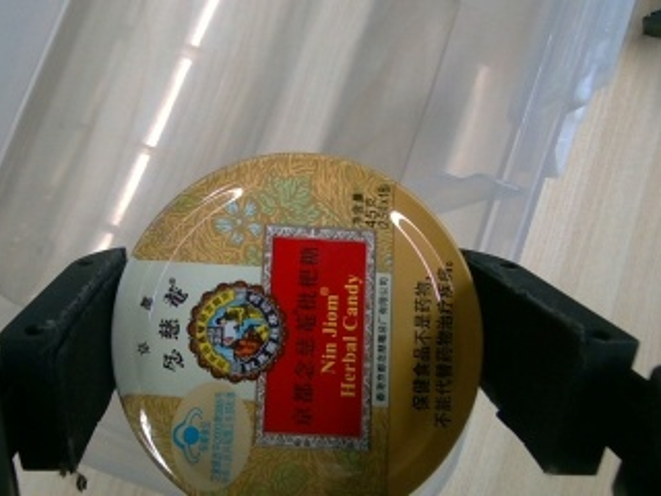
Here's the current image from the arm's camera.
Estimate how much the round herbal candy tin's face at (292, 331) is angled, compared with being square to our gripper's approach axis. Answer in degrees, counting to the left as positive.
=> 1
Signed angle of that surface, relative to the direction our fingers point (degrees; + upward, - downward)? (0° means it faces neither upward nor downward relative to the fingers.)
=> 22
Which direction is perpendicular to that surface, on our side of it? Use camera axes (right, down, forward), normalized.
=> x=0.16, y=-0.08, z=-0.98
